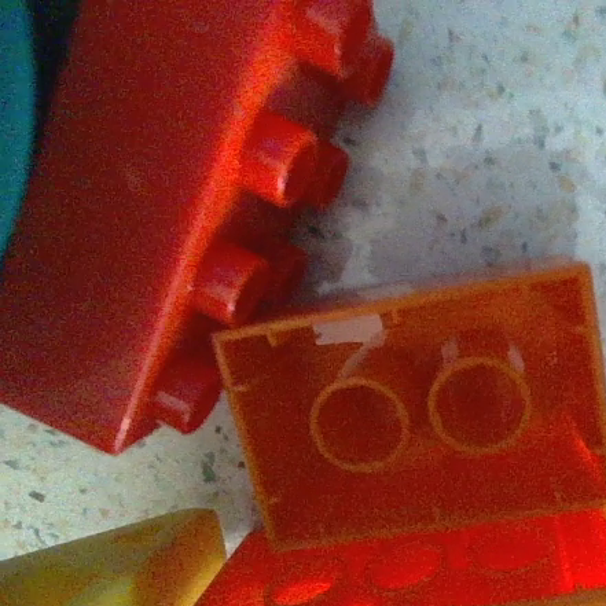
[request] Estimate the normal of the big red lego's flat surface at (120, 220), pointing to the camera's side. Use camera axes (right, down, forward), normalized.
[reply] x=-0.29, y=0.15, z=-0.94
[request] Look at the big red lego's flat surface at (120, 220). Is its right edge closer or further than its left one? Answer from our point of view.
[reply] Closer.
